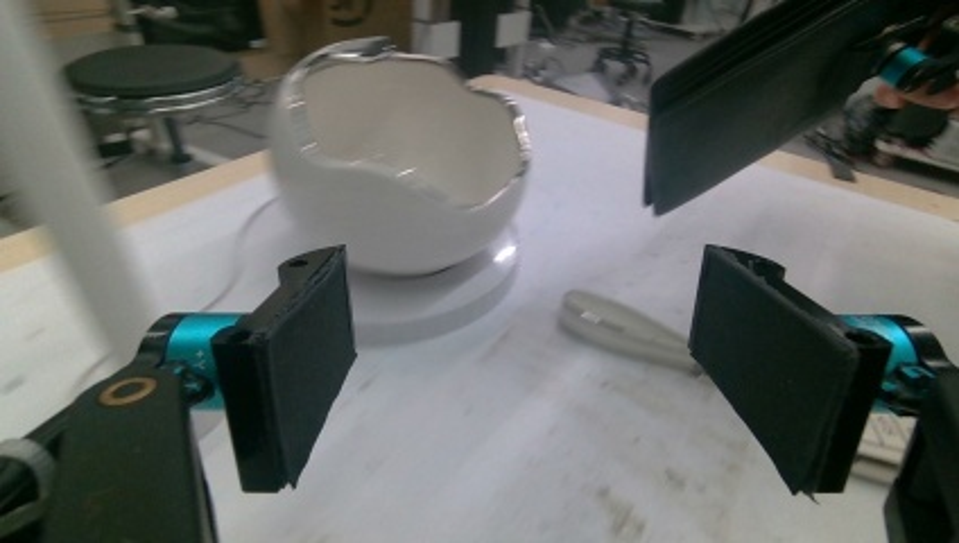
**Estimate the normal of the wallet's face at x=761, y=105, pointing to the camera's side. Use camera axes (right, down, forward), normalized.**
(0.30, 0.75, -0.59)

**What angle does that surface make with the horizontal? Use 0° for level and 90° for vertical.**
77 deg

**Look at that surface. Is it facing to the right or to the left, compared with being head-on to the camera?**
right

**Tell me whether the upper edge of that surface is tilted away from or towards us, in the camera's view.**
towards

